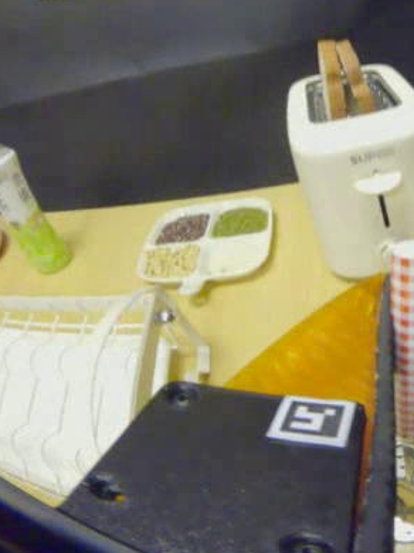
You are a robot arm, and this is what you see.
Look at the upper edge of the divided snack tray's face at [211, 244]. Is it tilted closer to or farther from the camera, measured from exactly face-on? Farther
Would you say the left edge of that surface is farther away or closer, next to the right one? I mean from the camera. Farther away
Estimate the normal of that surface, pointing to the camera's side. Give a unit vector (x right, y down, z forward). x=-0.33, y=-0.74, z=-0.58
